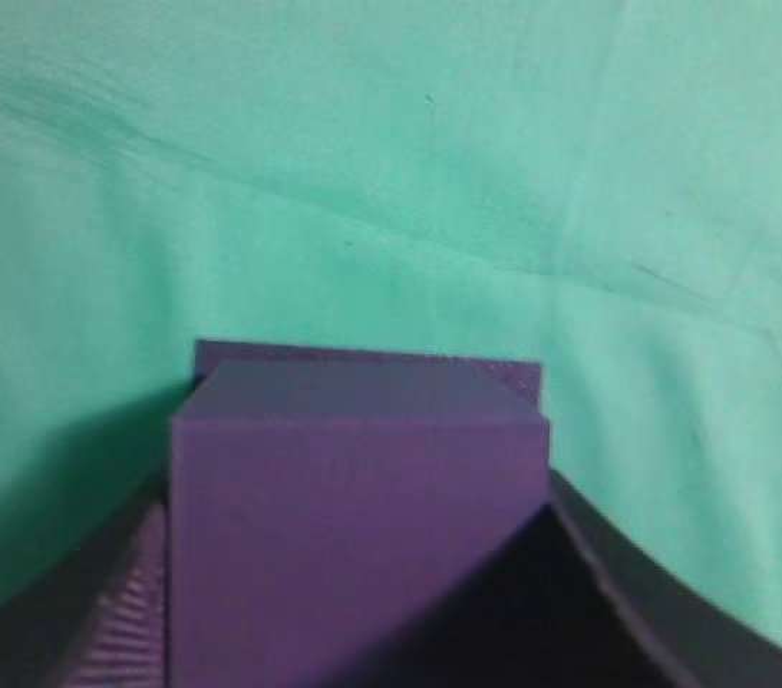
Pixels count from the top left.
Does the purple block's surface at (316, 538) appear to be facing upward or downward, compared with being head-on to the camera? down
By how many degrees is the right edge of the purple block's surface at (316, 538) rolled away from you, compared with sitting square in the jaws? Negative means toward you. 5
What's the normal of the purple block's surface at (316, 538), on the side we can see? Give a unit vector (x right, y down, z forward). x=0.17, y=0.09, z=-0.98
